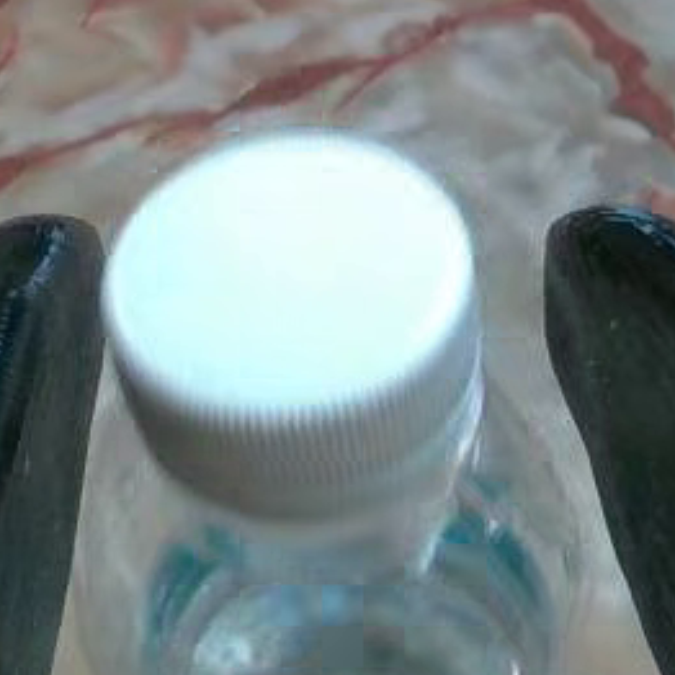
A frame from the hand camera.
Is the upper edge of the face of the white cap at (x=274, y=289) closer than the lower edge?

no

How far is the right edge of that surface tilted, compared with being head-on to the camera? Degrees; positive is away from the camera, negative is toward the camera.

-5

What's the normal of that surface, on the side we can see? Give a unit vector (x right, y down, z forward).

x=-0.03, y=-0.63, z=-0.78

